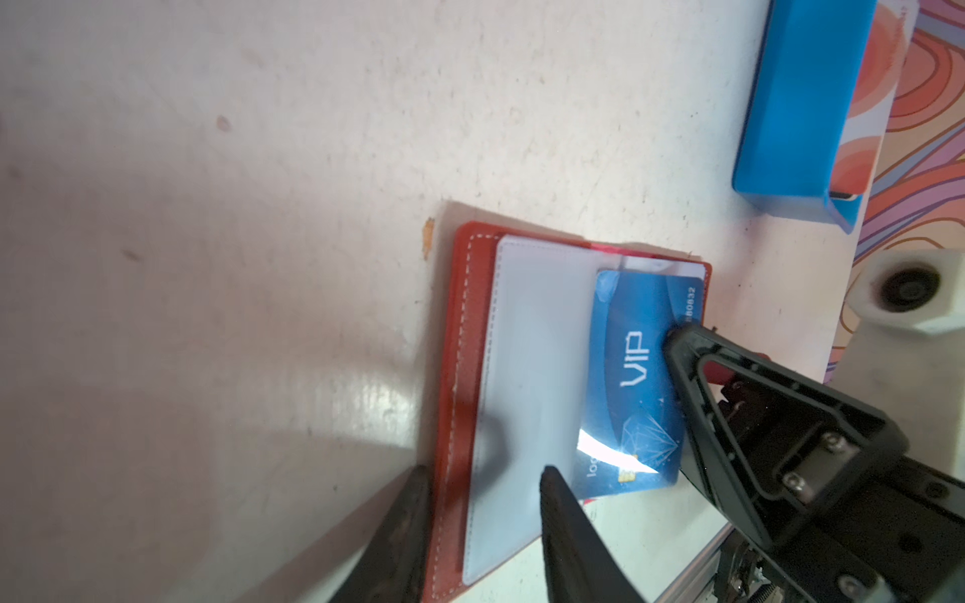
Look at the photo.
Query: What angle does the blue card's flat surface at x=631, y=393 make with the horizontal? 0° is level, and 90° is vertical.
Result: 9°
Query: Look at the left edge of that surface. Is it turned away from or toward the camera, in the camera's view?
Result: Toward
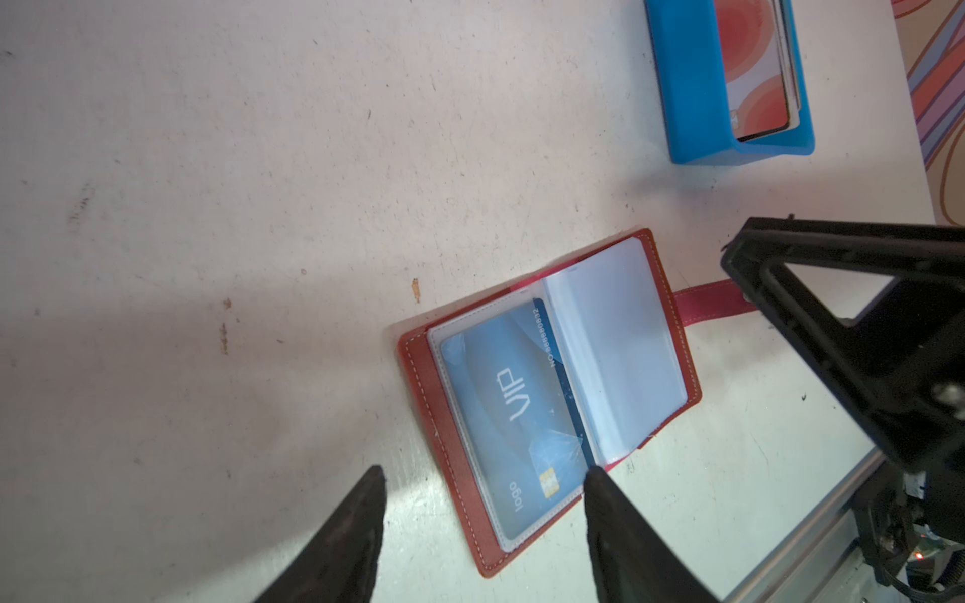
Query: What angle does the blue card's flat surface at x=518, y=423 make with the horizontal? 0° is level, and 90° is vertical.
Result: 1°
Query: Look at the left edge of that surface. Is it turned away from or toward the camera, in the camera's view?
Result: Toward
